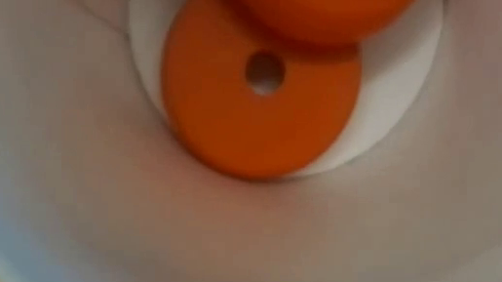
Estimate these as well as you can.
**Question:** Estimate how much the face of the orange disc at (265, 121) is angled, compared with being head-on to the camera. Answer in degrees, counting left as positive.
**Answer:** -7

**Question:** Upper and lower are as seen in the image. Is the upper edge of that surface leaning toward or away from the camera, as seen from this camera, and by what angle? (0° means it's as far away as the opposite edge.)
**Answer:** away from the camera by 3°

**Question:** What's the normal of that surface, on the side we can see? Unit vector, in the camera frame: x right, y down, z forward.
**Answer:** x=0.11, y=-0.03, z=-0.99

